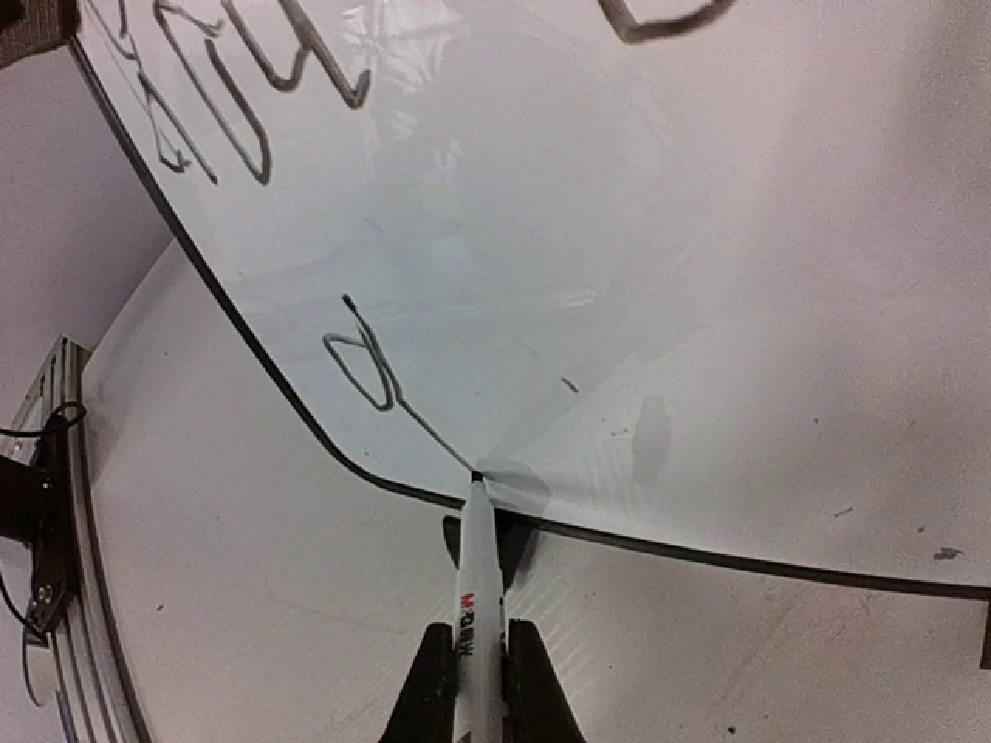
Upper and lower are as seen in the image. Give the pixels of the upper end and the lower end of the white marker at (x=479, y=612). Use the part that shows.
(x=481, y=482) and (x=477, y=742)

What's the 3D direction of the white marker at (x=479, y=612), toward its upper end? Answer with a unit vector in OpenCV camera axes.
(-0.02, -0.36, 0.93)

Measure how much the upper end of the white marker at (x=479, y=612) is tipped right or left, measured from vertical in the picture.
Right by 1 deg.

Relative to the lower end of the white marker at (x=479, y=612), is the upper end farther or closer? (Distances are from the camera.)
Farther.

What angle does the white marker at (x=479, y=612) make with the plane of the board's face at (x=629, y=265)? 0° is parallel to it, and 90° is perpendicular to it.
53 deg.

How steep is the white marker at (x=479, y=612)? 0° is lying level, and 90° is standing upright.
36 deg.

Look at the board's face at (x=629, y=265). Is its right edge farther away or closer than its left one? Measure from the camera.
Closer.

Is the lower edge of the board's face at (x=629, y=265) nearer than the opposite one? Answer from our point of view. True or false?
False.

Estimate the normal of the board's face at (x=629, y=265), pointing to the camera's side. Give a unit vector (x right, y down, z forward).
(-0.42, 0.68, -0.60)

